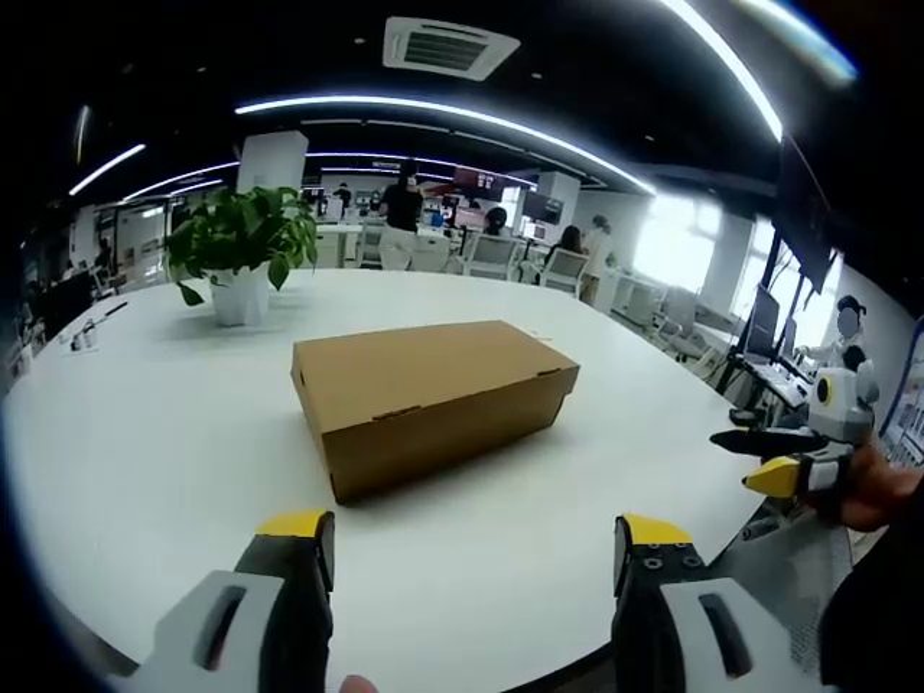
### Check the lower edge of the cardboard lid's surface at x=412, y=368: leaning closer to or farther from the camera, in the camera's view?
Closer

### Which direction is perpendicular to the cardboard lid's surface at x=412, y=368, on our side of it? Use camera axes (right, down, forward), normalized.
[0.15, -0.90, -0.40]

